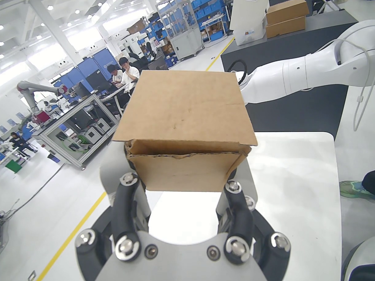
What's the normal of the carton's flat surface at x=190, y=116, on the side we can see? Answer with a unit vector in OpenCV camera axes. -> [0.00, -0.60, -0.80]
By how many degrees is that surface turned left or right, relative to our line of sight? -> 1 deg right
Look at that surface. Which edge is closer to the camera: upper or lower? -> Lower
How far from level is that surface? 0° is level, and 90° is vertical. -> 29 deg
